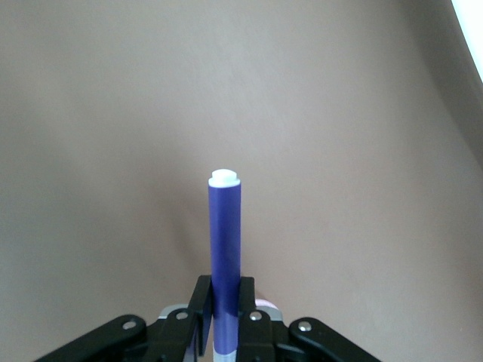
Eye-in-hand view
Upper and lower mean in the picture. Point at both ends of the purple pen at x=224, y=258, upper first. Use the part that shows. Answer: x=223, y=169 and x=227, y=361
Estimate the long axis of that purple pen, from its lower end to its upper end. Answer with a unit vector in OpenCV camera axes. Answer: x=-0.01, y=-0.98, z=-0.21
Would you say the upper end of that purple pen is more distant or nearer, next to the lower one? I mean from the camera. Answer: nearer
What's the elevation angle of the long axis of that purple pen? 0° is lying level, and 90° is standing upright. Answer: 2°
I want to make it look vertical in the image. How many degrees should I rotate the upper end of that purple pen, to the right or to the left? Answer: turn it 1° right
